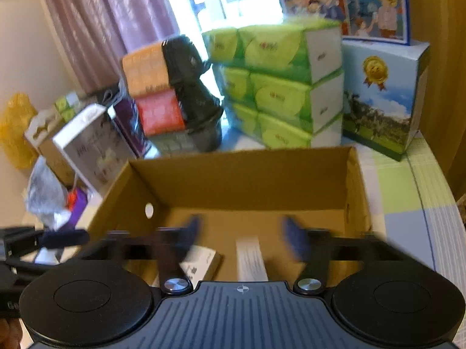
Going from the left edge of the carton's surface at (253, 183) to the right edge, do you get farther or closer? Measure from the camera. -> closer
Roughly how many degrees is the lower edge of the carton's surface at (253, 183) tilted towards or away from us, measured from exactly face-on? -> 49 degrees away
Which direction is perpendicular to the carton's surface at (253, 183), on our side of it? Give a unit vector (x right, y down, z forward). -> [-0.21, 0.72, -0.66]
